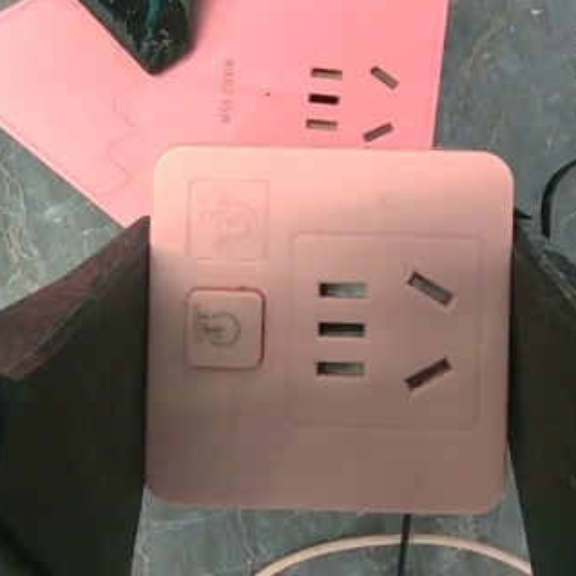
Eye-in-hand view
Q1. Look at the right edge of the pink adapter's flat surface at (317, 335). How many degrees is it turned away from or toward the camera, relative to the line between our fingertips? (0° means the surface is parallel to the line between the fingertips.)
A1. 0 degrees

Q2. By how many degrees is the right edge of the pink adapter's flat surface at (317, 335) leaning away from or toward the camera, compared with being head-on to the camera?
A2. 2 degrees toward the camera

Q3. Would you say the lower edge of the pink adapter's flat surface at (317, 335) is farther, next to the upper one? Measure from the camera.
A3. yes

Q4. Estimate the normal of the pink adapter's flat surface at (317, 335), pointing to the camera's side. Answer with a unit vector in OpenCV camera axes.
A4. (-0.07, 0.10, -0.99)

